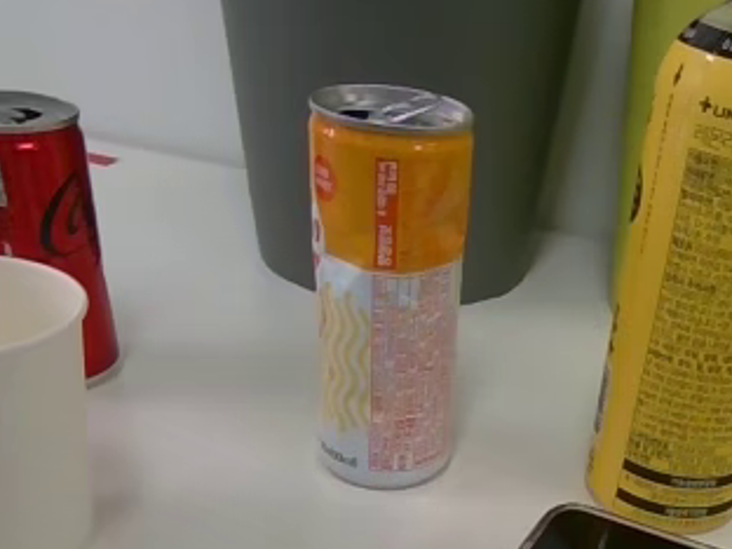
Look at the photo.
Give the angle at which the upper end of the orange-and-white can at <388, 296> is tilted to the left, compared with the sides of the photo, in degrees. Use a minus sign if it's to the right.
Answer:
0
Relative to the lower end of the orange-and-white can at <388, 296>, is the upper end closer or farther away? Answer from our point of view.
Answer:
Closer.
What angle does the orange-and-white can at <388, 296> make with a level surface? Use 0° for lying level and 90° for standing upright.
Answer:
88 degrees.
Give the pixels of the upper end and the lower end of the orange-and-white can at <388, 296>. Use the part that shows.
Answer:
<387, 85> and <388, 486>
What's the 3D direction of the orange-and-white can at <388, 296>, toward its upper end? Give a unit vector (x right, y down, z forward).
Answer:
[0.01, -0.93, -0.36]
